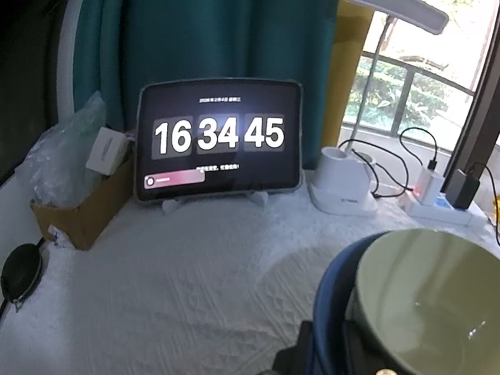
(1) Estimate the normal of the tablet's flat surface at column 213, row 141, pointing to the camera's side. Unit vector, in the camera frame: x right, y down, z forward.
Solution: x=0.14, y=-0.02, z=-0.99
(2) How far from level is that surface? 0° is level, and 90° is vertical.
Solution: 61 deg
